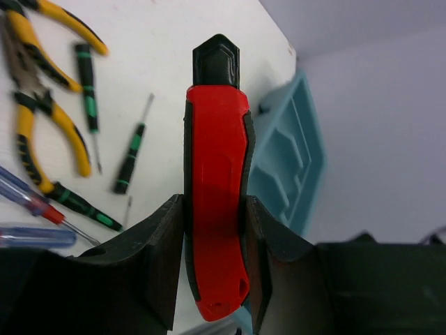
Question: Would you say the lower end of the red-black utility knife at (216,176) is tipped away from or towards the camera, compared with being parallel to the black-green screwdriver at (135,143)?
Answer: away

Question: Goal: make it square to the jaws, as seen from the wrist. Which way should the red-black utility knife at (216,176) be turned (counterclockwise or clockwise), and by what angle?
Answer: 0 degrees

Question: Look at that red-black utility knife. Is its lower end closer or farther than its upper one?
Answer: farther

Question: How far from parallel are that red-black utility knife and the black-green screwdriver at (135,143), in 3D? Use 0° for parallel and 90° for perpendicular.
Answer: 40 degrees

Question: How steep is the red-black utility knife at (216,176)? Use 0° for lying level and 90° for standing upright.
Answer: 8 degrees

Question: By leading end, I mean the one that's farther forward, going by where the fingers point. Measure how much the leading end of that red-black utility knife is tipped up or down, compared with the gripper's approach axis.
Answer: 53 degrees up

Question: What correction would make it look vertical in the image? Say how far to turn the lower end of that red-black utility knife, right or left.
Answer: turn it 1 degree left

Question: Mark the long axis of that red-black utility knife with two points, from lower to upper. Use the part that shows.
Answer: (218,320) and (214,34)

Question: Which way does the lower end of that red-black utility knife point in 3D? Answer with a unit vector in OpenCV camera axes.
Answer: [0.01, 0.97, 0.23]

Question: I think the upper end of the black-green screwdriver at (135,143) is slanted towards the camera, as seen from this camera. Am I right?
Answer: no

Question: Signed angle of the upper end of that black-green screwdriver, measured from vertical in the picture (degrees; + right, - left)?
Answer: 18

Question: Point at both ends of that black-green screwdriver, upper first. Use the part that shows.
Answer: (152,93) and (118,194)

